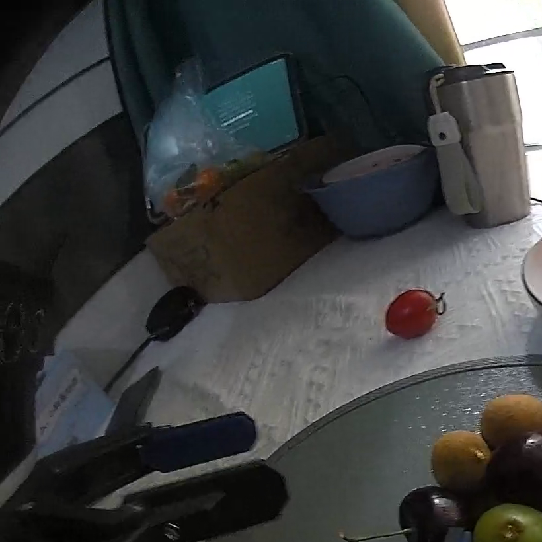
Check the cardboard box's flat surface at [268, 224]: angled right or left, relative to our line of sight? right
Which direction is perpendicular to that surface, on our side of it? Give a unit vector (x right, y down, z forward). (0.55, -0.03, -0.84)
